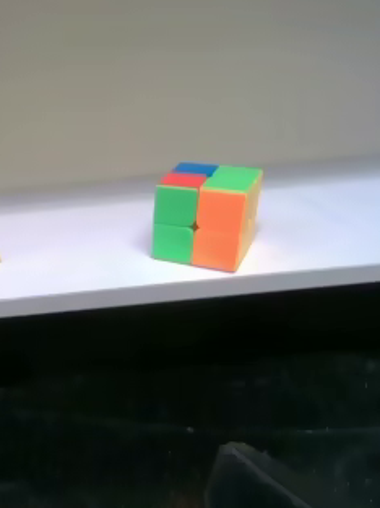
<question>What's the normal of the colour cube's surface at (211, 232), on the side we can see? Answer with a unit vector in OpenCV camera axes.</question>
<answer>(-0.27, 0.38, -0.88)</answer>
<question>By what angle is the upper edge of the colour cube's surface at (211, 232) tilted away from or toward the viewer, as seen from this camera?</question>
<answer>21 deg toward the viewer</answer>
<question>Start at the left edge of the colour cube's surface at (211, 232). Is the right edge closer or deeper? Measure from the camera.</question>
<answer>closer</answer>
